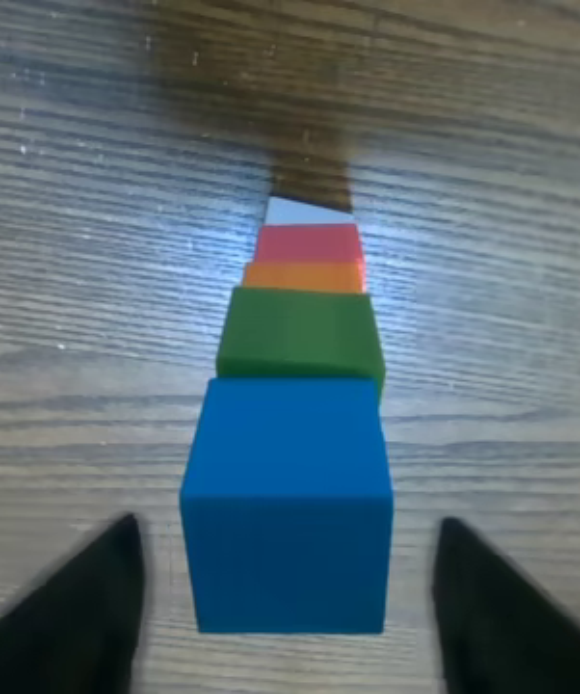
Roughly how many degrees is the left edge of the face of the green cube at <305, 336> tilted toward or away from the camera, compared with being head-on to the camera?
Toward the camera by 1 deg.
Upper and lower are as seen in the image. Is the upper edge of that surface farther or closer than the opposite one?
Farther.
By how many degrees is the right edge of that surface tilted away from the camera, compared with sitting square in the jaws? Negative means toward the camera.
-1
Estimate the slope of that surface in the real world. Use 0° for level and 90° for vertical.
86 deg.
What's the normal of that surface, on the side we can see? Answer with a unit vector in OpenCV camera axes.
x=-0.01, y=-0.85, z=-0.53
